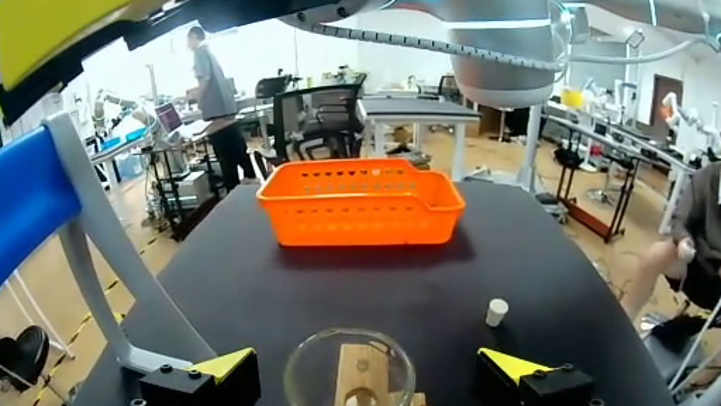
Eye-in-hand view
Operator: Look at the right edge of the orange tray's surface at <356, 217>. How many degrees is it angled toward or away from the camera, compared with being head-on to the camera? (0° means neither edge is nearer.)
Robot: 2° toward
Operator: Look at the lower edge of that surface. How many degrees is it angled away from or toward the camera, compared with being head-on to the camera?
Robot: 39° away
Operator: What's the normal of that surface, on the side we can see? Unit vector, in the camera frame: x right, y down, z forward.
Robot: [-0.02, 0.59, -0.81]
